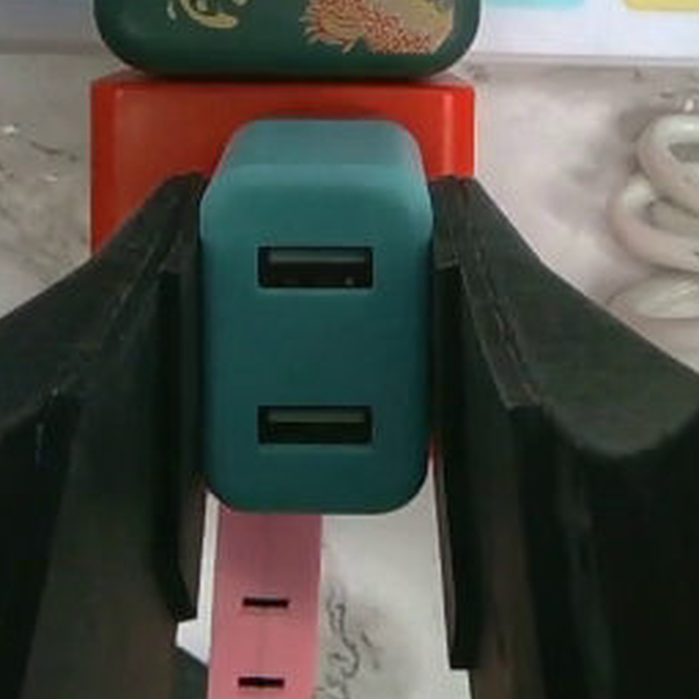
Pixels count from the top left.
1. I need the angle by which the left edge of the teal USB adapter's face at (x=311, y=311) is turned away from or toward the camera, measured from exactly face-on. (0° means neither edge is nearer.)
Away by 4°.
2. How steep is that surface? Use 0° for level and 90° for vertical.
5°.
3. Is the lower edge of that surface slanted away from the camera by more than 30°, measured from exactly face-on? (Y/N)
N
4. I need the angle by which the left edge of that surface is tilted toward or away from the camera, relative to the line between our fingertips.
0°.
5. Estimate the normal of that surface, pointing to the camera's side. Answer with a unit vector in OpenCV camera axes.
[-0.03, 0.33, -0.94]
